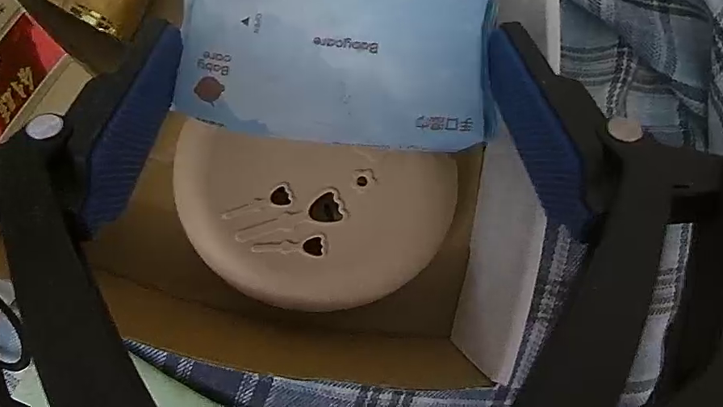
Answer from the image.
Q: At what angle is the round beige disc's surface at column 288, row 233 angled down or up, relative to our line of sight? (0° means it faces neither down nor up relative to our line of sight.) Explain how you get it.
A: Normal (right, down, forward): [0.05, 0.07, -1.00]
Result: Down by 7°.
